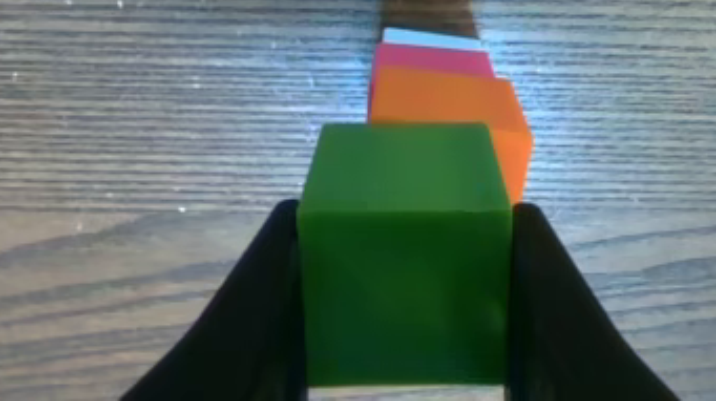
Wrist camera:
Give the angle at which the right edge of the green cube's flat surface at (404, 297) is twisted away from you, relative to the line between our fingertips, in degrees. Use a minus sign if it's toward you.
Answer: 1
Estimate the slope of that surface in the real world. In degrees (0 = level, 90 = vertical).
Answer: 13°
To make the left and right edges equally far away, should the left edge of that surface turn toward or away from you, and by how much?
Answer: 0°
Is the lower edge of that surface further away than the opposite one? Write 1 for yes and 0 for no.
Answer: 1
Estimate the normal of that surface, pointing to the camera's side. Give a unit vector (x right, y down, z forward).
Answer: [-0.06, 0.34, -0.94]
